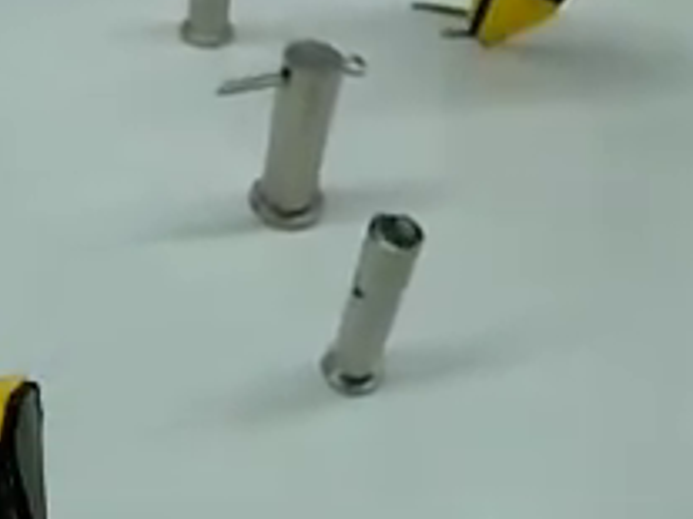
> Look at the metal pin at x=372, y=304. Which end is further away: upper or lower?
the lower end
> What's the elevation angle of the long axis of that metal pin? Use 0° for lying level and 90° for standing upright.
89°
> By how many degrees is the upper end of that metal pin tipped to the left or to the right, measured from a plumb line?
to the left by 1°
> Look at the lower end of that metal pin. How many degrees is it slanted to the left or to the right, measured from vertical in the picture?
to the left by 17°
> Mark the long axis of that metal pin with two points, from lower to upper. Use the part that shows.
x=345, y=394 and x=399, y=213
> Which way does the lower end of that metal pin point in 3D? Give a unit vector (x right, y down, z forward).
[-0.16, 0.64, 0.75]
